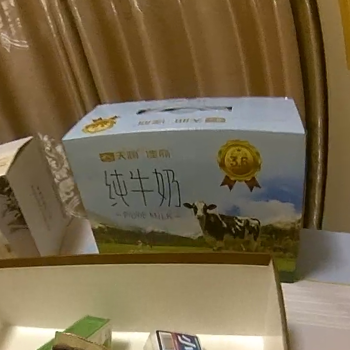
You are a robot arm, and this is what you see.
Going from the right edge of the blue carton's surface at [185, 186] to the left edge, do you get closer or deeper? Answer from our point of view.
Deeper
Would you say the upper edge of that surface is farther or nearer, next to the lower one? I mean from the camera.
Nearer
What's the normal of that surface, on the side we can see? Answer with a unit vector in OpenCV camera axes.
[-0.21, 0.45, -0.87]
